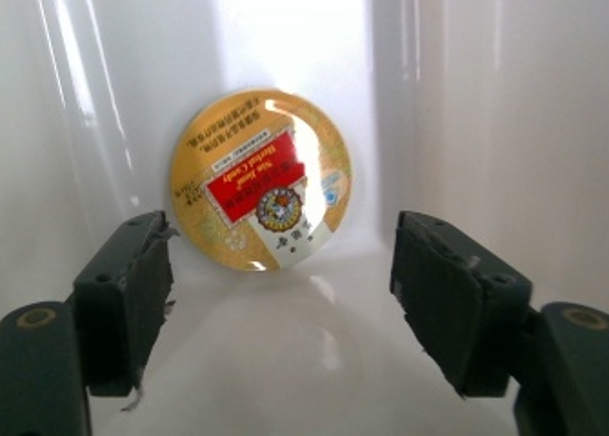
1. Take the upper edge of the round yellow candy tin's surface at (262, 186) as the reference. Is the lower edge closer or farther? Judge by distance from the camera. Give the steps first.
Normal (right, down, forward): x=0.24, y=0.23, z=-0.94
Result: Farther.
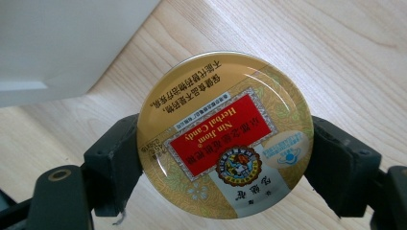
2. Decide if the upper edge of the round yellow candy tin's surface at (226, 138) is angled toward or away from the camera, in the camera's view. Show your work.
Normal (right, down, forward): x=-0.03, y=0.18, z=-0.98
Result: Toward the camera.
